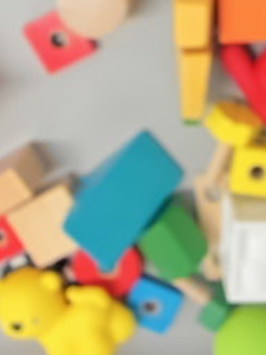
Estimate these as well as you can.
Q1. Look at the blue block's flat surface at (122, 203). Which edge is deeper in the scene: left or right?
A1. the right edge

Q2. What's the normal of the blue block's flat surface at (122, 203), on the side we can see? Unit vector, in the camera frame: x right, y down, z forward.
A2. [0.42, -0.15, -0.89]

